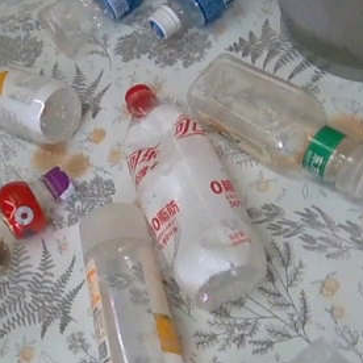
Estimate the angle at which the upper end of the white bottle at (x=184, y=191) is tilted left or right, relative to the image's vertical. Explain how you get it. Ends: upper (x=137, y=84); lower (x=232, y=302)
Result: left by 23 deg
